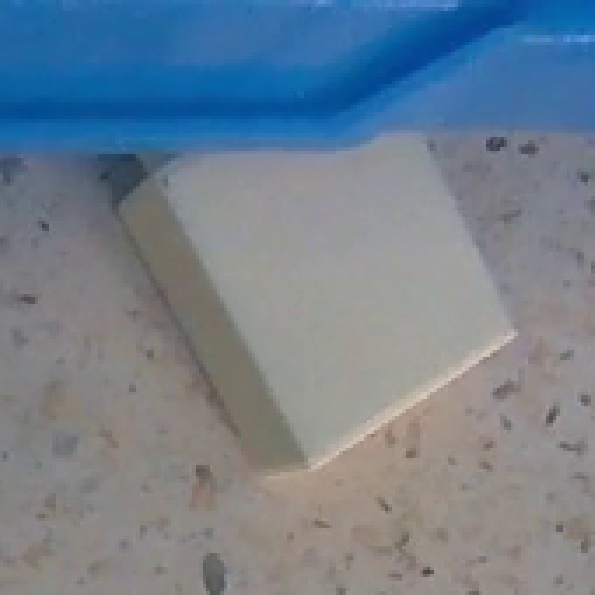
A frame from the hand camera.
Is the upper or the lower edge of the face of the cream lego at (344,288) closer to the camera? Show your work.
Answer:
Normal (right, down, forward): [0.36, -0.17, -0.91]
Result: The lower edge.
